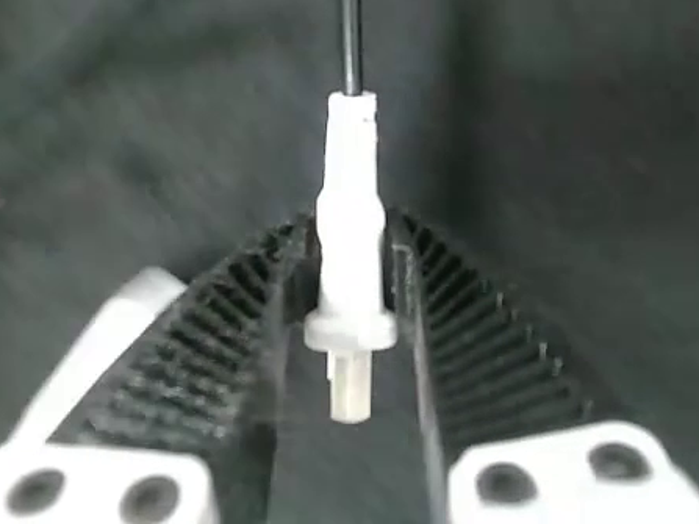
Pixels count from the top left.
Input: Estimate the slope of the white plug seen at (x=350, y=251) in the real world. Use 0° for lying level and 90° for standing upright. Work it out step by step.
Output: Ends: upper (x=350, y=93); lower (x=351, y=423)
Axis, lower to upper (right, down, forward): (-0.01, -0.98, -0.19)
Up: (-0.15, 0.33, -0.93)
Result: 8 degrees.
